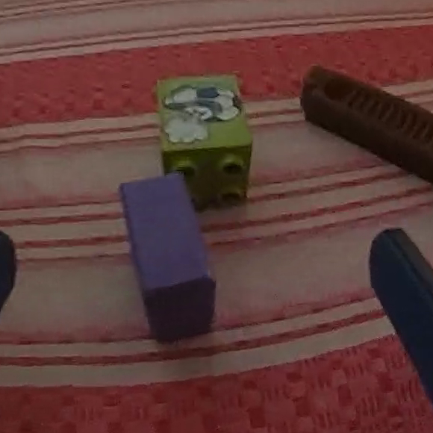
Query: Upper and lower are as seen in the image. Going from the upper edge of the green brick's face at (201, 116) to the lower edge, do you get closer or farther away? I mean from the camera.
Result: closer
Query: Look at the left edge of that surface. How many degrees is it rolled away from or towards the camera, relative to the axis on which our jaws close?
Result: away by 3°
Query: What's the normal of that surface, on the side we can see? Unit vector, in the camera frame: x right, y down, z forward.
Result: [0.01, -0.56, -0.83]
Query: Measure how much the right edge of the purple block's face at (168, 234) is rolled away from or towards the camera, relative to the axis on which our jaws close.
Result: towards by 3°
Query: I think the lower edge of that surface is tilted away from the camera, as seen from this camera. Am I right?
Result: no
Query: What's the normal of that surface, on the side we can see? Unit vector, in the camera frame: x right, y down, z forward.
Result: [0.00, -0.56, -0.83]
